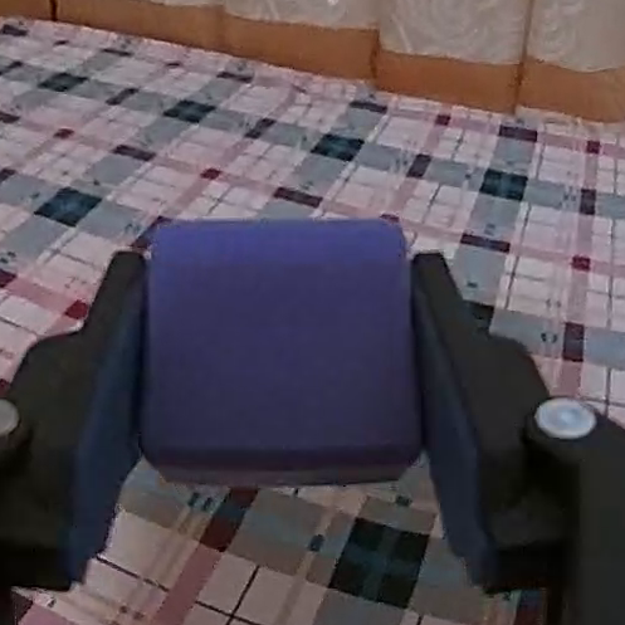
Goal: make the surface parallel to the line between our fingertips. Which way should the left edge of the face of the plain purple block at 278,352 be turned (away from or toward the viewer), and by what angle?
Turn it 3° toward the viewer
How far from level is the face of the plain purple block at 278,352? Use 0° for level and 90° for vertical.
30°
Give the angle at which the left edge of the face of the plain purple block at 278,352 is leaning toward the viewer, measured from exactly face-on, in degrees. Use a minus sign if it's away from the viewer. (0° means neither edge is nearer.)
-2
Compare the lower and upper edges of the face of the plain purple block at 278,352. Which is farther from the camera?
Upper
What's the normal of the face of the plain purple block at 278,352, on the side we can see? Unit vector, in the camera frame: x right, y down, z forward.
(0.00, -0.35, -0.94)
